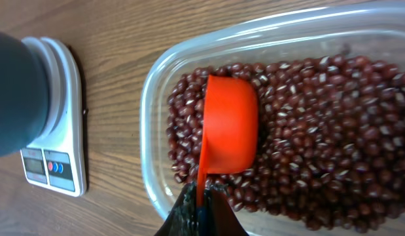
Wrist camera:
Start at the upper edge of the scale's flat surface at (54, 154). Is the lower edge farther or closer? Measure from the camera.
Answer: Farther
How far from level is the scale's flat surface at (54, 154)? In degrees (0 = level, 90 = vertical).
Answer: 7°
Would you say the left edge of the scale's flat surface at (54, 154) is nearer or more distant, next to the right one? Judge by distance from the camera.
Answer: More distant
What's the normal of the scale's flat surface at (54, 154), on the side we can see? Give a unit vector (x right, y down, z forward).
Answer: x=-0.49, y=0.14, z=-0.86
